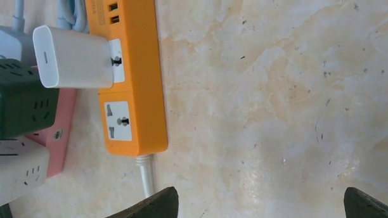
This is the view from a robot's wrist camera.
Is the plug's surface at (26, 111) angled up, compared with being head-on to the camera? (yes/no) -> No
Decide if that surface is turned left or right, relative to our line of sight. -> Right
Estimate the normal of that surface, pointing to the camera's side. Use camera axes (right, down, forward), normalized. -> x=0.86, y=0.42, z=-0.28
